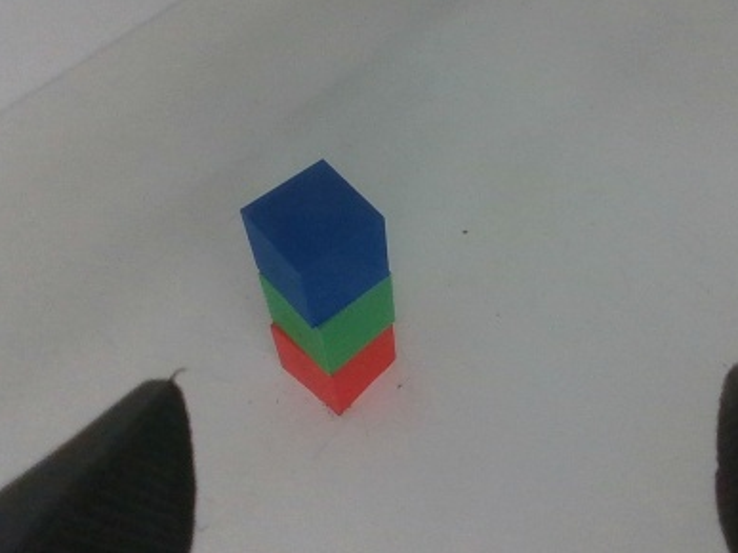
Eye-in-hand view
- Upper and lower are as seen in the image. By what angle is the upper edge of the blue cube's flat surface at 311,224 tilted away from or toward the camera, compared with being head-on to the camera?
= Away by 34°.
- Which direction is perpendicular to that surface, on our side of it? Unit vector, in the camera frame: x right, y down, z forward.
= [-0.07, -0.50, -0.87]
